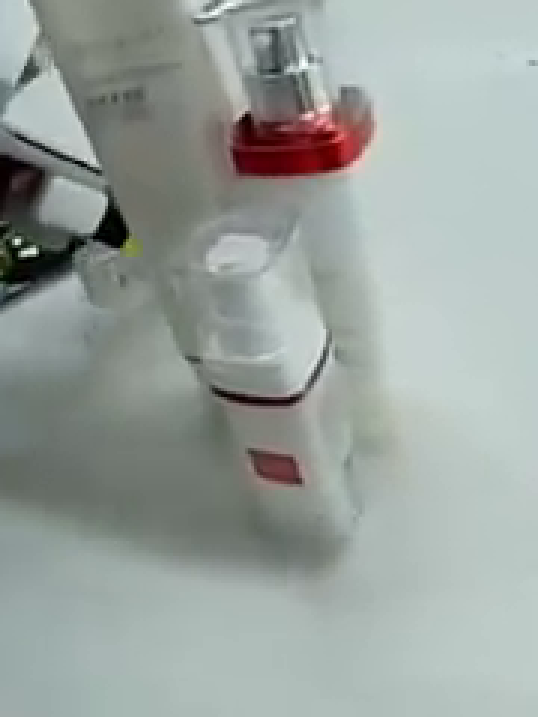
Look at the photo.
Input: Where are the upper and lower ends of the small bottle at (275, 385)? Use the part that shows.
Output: (228, 216) and (322, 554)
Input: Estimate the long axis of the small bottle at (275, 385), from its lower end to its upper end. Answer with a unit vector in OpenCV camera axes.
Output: x=-0.21, y=-0.77, z=-0.61
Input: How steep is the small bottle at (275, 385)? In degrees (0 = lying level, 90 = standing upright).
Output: 85°.
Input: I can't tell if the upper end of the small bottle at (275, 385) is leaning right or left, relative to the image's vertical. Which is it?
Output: Left.
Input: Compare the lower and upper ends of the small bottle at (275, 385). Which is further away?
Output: Lower.
